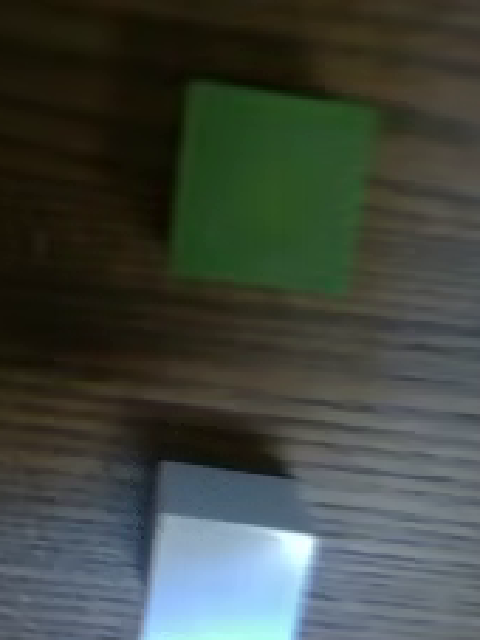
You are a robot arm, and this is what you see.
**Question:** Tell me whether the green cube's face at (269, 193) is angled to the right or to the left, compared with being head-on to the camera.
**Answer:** right

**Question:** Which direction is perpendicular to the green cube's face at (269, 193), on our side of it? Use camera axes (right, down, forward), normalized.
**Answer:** [0.11, 0.16, -0.98]

